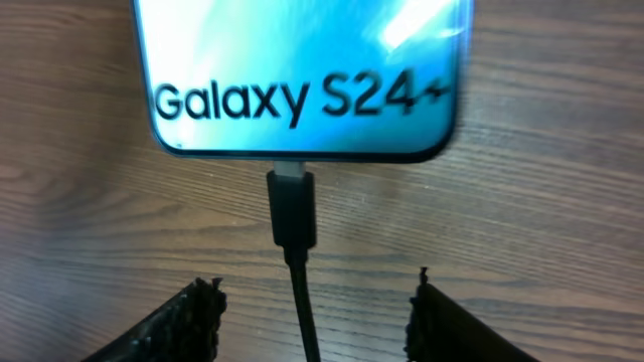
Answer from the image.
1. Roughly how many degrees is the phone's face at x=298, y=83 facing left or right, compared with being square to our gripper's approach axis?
15° left
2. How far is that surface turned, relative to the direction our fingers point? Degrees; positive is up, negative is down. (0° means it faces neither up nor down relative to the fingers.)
5
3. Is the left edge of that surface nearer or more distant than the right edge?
More distant
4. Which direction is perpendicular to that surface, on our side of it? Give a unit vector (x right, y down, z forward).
x=-0.25, y=0.32, z=-0.91
